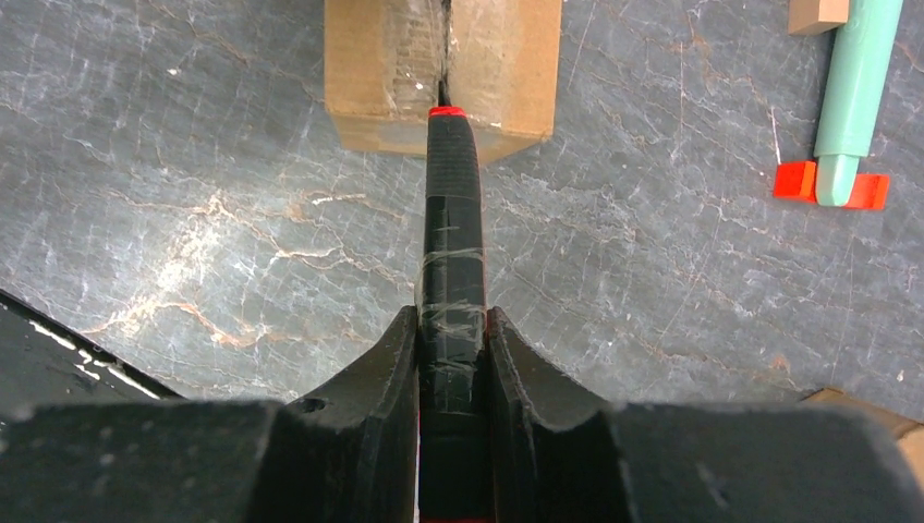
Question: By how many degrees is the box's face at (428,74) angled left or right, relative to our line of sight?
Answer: right by 6 degrees

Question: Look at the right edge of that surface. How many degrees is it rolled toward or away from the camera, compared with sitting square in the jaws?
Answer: away by 10 degrees

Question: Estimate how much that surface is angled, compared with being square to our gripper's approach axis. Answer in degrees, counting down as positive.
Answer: -44

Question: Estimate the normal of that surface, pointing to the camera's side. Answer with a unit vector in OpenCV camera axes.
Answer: (0.17, 0.12, -0.98)

